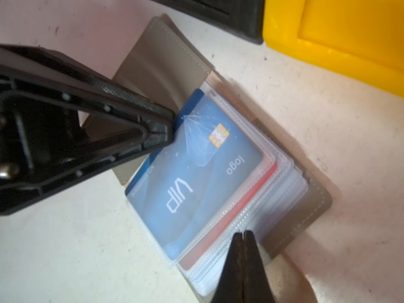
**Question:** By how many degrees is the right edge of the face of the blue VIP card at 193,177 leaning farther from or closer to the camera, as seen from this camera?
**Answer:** 34° closer.

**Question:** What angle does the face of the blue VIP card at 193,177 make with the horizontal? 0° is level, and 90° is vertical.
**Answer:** 1°.

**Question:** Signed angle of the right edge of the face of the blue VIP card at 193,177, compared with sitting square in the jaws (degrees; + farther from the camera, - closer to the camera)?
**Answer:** -19

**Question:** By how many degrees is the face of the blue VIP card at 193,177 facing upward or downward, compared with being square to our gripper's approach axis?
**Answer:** 30° up.

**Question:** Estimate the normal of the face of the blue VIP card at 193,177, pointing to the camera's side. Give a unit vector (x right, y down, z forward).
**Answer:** (-0.52, 0.03, -0.85)

